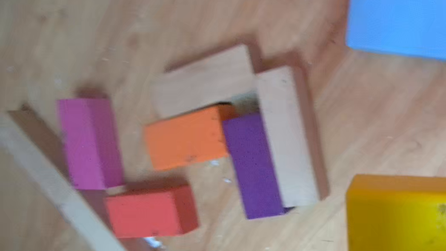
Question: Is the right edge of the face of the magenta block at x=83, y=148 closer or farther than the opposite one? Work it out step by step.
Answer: Normal (right, down, forward): [-0.66, 0.09, -0.74]
Result: closer

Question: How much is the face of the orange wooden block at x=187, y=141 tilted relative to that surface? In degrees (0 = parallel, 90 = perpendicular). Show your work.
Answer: Normal (right, down, forward): [-0.69, 0.06, -0.72]
Other normal: [-0.66, 0.09, -0.74]
Result: 3°

